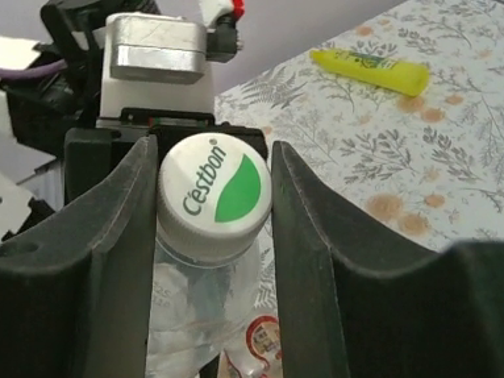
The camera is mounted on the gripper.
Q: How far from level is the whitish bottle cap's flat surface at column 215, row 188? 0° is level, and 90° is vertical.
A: 35 degrees
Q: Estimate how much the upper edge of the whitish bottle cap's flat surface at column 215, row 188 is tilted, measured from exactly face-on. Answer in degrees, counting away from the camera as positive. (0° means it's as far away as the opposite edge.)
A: 26
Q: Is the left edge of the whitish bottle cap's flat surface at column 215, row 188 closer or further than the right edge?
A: closer
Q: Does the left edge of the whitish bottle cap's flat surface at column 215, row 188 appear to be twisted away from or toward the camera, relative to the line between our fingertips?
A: toward
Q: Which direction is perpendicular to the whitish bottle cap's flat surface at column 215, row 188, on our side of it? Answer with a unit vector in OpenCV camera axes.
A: [0.20, -0.43, -0.88]
